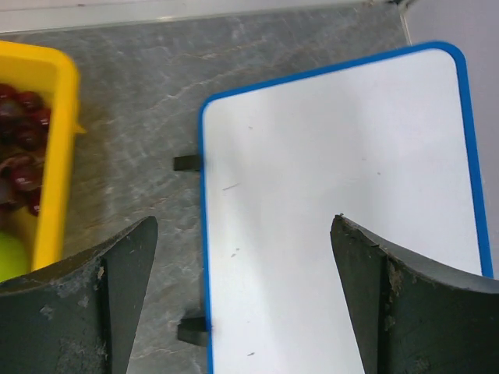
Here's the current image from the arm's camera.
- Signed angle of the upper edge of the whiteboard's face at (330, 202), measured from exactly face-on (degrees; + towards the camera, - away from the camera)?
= -1
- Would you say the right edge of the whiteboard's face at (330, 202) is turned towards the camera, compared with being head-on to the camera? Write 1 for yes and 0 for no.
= 1
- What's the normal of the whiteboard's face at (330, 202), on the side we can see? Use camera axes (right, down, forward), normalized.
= [-0.41, -0.06, -0.91]
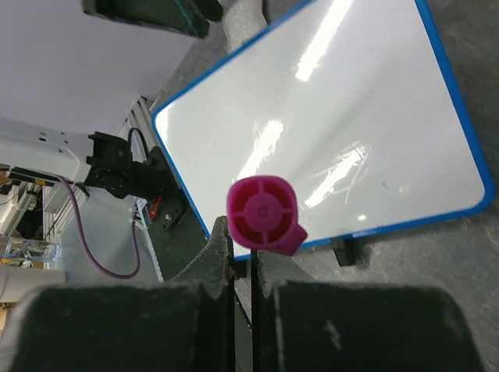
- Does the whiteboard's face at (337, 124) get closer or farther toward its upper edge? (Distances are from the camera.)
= Closer.
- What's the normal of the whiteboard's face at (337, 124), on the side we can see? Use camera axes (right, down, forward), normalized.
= [-0.48, 0.35, -0.80]
